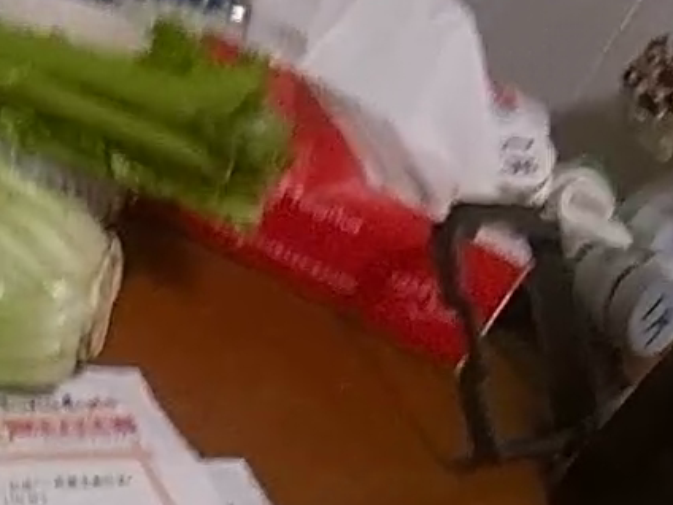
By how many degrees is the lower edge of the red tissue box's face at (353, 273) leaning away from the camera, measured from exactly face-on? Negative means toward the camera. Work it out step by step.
Normal (right, down, forward): [-0.13, 0.51, -0.85]
Result: 32

